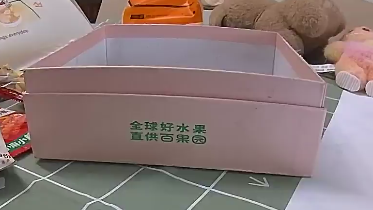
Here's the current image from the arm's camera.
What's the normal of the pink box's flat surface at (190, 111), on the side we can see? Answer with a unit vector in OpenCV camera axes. [-0.08, 0.33, -0.94]
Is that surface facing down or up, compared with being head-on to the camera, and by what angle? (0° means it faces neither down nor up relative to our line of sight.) 20° down.
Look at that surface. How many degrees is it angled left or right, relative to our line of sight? 4° left.
